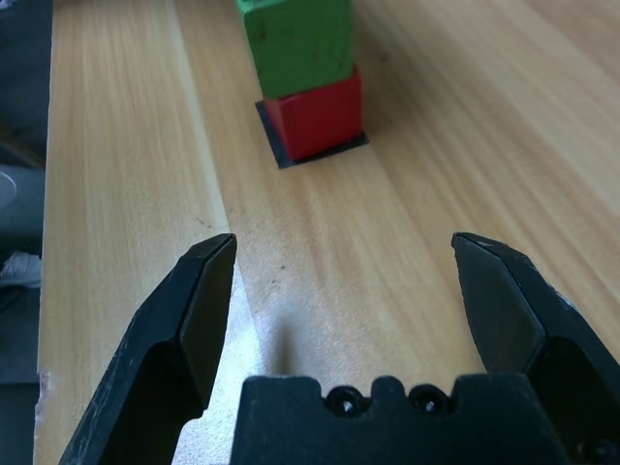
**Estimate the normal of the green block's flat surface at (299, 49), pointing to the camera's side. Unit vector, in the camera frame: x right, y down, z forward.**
(0.30, 0.81, -0.51)

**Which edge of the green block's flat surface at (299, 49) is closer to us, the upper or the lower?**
Upper

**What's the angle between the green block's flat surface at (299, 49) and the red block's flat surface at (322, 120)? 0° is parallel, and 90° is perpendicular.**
3 deg

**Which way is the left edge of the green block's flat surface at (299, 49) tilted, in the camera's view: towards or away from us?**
Towards

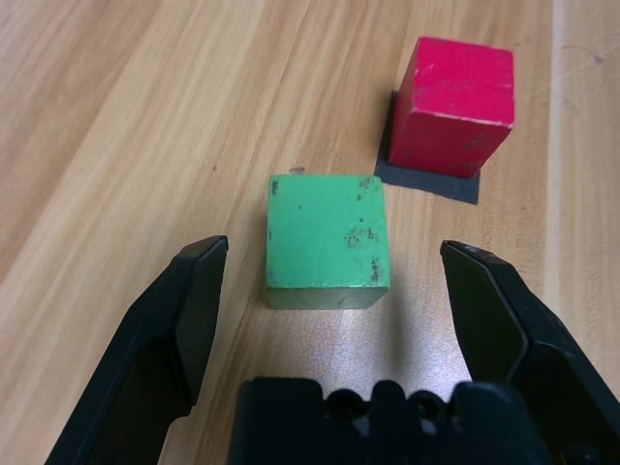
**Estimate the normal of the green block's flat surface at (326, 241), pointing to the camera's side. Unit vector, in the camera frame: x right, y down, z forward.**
(0.03, -0.36, -0.93)

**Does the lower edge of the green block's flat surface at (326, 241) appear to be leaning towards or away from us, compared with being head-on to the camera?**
Towards

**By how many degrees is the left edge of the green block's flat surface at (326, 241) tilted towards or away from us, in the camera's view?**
4 deg towards

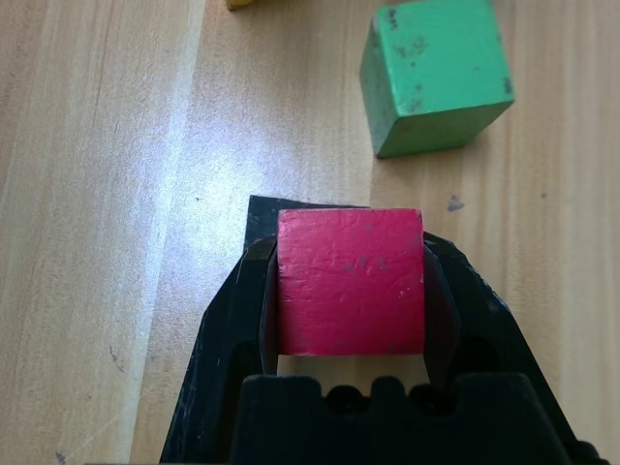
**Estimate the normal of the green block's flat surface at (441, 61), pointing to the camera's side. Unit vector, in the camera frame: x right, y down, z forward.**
(0.03, -0.18, -0.98)

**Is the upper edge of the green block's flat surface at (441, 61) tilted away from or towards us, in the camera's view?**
Away

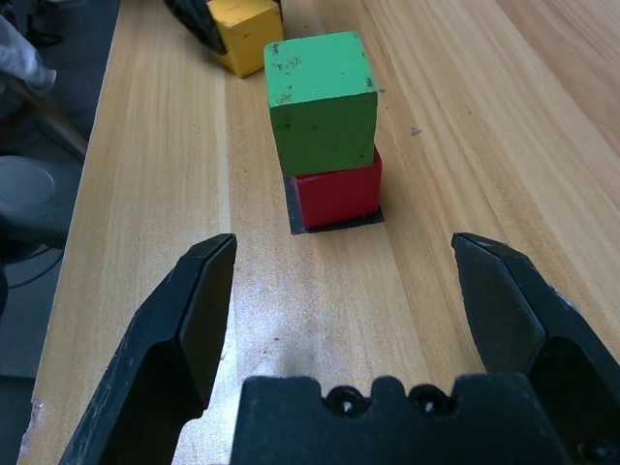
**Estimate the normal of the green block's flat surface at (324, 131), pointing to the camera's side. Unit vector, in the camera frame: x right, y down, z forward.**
(0.14, 0.82, -0.55)

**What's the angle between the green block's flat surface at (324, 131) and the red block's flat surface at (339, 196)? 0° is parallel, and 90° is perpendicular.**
4 deg

